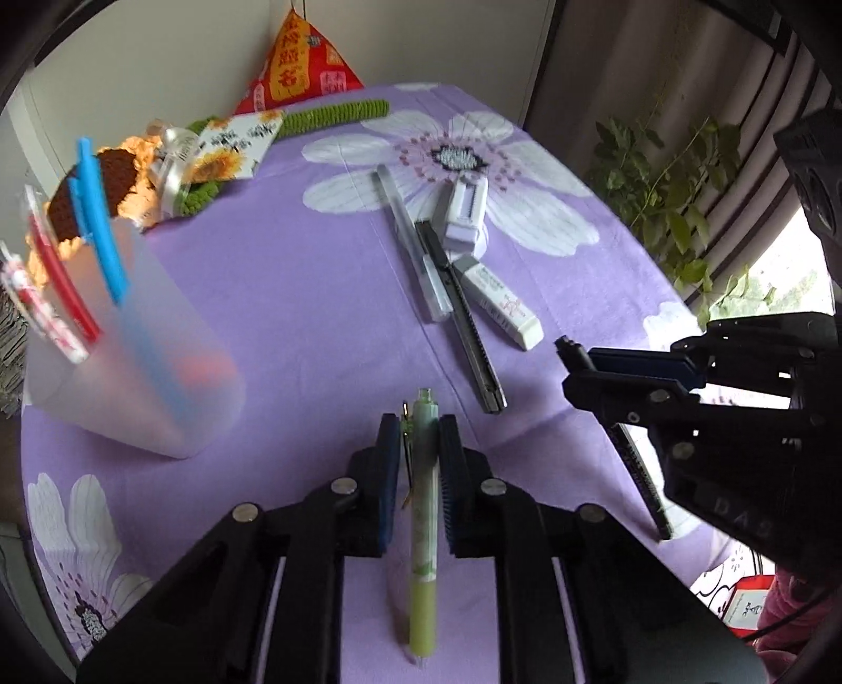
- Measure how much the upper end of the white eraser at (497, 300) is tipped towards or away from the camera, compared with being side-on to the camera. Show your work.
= Ends: upper (456, 257); lower (537, 344)
Axis, lower to upper (right, down, forward): [-0.60, -0.74, 0.29]
Result: Away from the camera by 14°.
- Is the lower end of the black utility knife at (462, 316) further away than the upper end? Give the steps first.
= Ends: lower (498, 413); upper (424, 219)
Axis, upper to lower (right, down, forward): [0.28, 0.89, -0.35]
Result: No.
